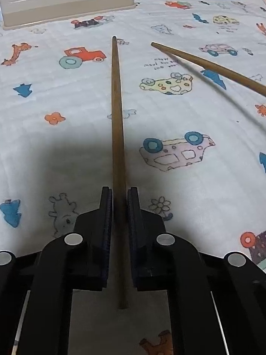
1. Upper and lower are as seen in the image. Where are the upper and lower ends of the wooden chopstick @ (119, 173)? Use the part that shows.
(114, 36) and (124, 308)
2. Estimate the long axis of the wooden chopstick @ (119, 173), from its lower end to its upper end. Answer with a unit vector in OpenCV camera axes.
(-0.07, -0.90, 0.42)
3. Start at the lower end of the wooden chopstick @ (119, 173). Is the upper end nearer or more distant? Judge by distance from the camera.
more distant
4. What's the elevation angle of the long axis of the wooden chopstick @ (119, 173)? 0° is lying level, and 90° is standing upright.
1°
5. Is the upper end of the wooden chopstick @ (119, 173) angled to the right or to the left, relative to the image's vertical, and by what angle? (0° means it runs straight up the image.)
2° left
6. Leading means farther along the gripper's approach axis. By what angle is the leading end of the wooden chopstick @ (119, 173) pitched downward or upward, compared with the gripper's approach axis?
39° up
